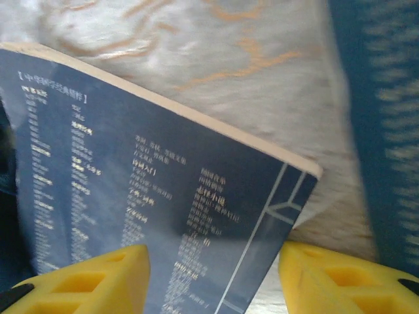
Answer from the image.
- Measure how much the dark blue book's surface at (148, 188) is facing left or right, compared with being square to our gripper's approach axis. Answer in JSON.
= {"direction": "left", "degrees": 21}
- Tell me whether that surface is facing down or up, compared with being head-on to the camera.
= Down
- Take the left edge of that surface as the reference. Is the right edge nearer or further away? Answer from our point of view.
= Nearer
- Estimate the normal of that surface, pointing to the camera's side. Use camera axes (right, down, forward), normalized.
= [-0.36, 0.35, -0.87]
